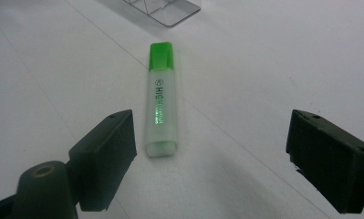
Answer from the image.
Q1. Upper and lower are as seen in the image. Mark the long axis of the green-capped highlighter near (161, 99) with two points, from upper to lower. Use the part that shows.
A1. (161, 42) and (161, 156)

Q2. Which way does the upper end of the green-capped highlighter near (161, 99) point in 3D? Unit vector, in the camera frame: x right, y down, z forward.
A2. (-0.05, -0.83, 0.55)

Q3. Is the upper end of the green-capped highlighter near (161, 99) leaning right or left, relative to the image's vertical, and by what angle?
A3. 0°

